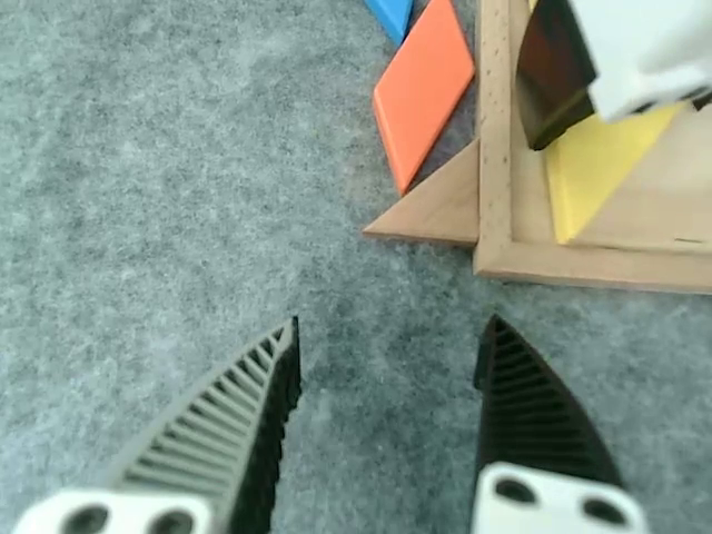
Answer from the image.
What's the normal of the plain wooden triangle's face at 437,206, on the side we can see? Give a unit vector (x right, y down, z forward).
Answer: (0.04, -0.18, -0.98)
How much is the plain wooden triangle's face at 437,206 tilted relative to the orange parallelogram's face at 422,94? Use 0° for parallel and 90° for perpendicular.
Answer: 3°
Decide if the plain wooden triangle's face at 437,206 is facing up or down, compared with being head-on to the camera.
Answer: Up
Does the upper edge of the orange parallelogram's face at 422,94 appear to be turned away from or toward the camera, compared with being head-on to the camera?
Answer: Away
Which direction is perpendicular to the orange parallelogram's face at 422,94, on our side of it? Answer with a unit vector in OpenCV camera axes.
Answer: (0.00, -0.15, -0.99)
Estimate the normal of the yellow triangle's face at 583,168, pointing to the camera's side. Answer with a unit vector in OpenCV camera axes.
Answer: (-0.98, 0.09, -0.20)
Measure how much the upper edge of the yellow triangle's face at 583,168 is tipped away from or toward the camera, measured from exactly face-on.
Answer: 2° toward
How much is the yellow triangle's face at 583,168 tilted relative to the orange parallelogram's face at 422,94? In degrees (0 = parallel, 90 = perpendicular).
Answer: 80°
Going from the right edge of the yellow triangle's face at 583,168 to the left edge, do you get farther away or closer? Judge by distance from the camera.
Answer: Farther away
